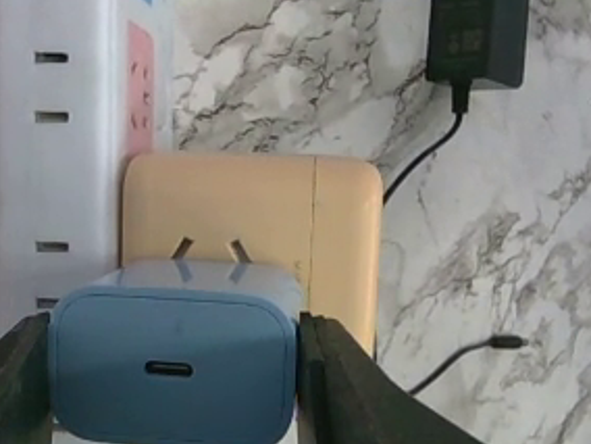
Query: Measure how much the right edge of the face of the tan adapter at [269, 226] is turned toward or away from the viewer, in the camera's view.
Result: Toward the viewer by 2 deg
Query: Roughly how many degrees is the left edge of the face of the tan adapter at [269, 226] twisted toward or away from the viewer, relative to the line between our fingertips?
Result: Away from the viewer by 6 deg
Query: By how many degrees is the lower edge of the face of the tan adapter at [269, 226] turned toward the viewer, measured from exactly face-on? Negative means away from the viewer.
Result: 0
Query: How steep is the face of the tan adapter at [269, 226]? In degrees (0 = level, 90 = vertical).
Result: 51 deg
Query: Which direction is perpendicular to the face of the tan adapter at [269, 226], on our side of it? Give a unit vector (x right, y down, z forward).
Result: x=-0.01, y=0.00, z=-1.00
